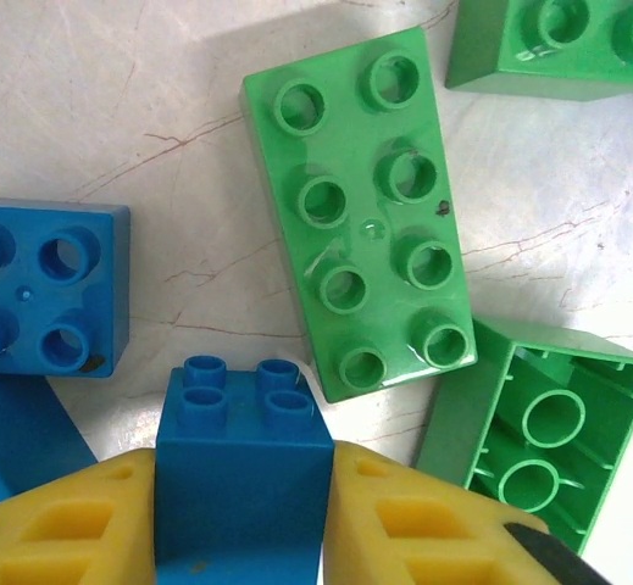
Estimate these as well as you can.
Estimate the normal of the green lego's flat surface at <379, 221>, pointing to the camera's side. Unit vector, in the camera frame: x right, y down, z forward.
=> [0.16, 0.24, -0.96]
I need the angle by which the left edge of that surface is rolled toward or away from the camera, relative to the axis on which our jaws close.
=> 0°
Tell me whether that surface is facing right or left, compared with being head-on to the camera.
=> Right
